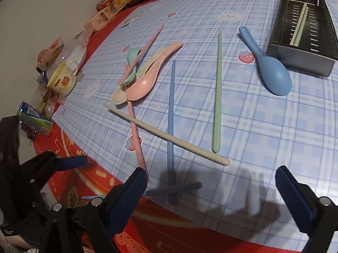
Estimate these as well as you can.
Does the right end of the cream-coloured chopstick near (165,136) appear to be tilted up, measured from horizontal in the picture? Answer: No.
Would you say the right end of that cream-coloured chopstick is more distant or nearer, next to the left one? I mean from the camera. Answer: Nearer.
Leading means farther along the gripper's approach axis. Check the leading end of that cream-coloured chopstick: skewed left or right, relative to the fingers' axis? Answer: Left.
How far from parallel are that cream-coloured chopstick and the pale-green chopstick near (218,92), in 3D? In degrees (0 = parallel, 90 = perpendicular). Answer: 67 degrees.
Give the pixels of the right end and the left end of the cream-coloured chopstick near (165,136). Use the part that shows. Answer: (229,163) and (103,105)
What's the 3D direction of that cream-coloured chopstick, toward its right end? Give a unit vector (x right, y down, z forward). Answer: (0.76, 0.31, -0.57)
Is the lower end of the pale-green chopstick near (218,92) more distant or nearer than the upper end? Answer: Nearer.
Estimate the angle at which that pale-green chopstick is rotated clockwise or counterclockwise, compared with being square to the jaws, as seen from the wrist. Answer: Clockwise by 4 degrees.
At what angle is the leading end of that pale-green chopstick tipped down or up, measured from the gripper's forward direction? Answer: Up by 49 degrees.
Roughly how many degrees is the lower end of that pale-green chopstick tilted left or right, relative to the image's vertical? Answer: Left by 2 degrees.
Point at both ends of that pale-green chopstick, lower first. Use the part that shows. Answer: (216,153) and (220,31)
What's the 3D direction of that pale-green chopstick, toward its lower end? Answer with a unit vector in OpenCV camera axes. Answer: (-0.16, 0.91, -0.39)
